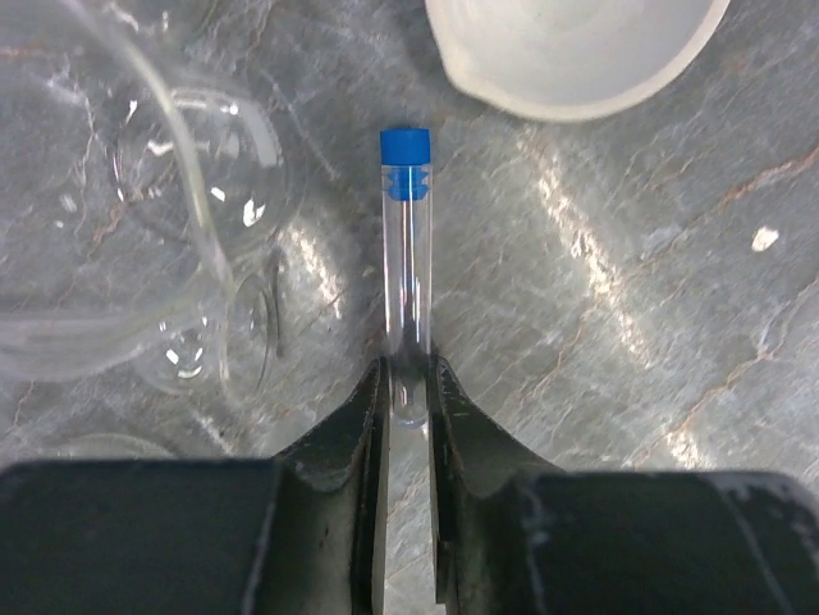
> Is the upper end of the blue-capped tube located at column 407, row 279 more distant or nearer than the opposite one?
Nearer.
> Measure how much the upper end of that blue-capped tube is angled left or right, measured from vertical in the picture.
Left by 1 degree.
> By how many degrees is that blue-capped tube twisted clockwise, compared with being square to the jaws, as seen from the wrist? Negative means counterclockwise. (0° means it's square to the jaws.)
0
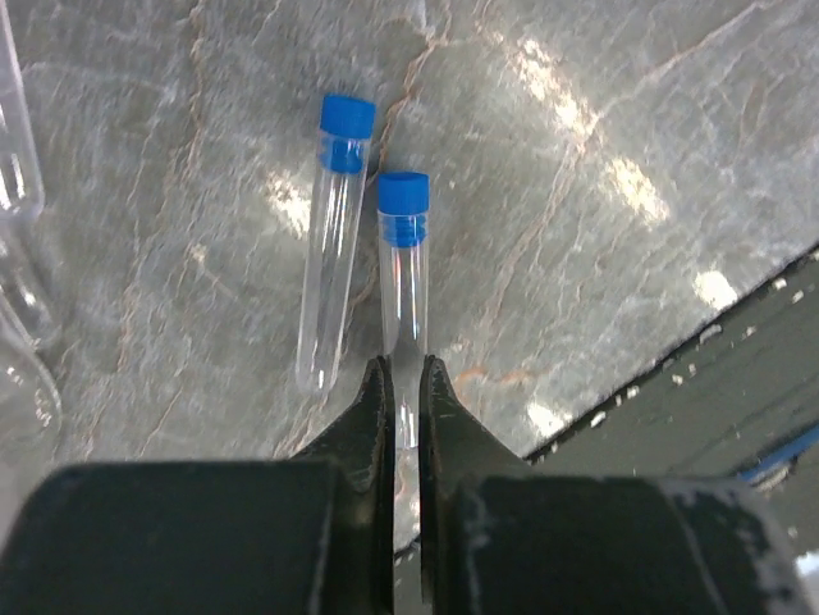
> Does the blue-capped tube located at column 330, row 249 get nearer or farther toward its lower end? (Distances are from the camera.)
Farther.
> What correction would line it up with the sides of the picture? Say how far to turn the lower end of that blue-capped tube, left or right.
Turn it right by 7 degrees.
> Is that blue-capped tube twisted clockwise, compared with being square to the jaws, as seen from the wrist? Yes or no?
Yes.
